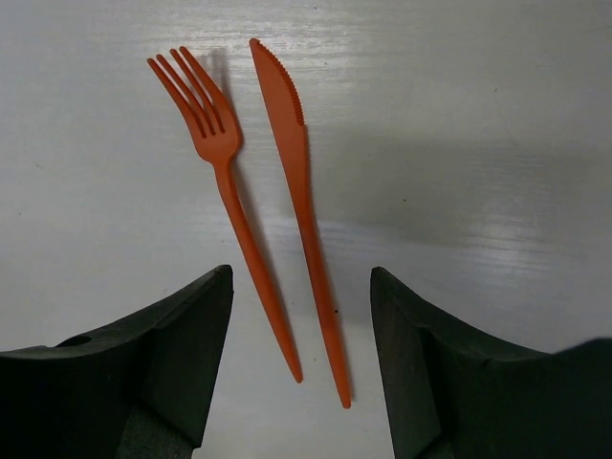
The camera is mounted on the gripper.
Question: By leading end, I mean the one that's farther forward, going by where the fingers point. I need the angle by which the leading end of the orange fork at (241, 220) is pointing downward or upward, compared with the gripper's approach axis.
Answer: 61° upward

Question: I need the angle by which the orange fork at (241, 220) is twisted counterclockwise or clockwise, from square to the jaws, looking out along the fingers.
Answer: 17° counterclockwise

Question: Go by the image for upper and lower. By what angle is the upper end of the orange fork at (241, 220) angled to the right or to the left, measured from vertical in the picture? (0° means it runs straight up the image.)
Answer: 19° to the left

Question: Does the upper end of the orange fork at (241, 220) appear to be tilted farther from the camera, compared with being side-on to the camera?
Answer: no

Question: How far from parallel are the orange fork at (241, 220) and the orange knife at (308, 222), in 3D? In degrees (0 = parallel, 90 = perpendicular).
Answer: 4°

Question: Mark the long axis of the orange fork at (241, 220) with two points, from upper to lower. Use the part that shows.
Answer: (181, 46) and (299, 382)

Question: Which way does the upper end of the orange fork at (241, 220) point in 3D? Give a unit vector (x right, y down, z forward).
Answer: x=-0.26, y=-0.90, z=-0.34

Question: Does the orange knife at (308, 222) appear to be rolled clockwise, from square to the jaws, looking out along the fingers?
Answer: no

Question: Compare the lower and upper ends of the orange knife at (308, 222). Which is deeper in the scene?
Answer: the lower end

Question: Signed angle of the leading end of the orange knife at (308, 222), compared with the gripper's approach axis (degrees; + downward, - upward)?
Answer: -61

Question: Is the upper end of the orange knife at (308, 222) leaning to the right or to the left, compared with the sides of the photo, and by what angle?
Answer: 12° to the left

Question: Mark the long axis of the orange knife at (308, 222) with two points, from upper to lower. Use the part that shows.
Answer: (268, 35) and (347, 408)

